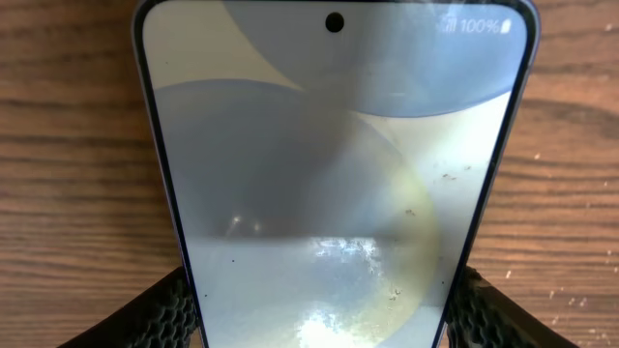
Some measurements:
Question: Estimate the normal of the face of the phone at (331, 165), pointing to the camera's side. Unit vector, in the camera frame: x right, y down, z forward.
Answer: (-0.03, 0.43, -0.90)

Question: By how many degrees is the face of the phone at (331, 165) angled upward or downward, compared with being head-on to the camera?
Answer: Downward by 24°.

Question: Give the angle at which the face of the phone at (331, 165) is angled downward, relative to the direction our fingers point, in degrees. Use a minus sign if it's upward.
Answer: 0

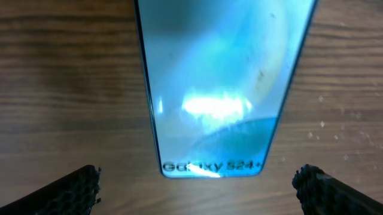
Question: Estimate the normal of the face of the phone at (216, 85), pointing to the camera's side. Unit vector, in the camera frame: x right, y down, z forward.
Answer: (0.01, 0.56, -0.83)

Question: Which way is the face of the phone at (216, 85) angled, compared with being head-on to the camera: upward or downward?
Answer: Downward.

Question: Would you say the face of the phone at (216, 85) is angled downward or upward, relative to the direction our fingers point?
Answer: Downward.

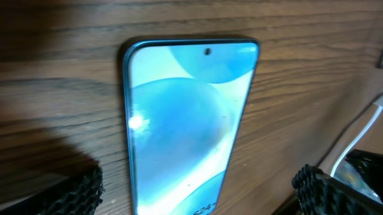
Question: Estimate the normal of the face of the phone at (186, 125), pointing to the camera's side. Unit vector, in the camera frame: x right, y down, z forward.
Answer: (0.54, 0.47, -0.70)

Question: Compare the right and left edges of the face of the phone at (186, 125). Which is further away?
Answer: The right edge.

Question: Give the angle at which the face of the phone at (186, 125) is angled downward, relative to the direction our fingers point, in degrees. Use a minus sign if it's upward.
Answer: 8

